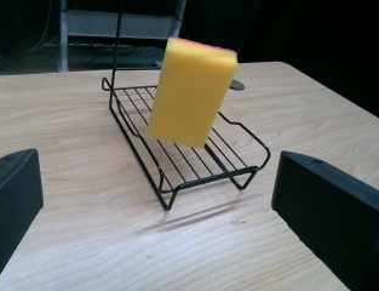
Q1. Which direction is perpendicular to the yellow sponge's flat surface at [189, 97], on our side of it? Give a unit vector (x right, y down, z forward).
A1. x=0.01, y=0.62, z=-0.78

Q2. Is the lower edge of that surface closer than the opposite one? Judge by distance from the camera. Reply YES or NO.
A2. NO

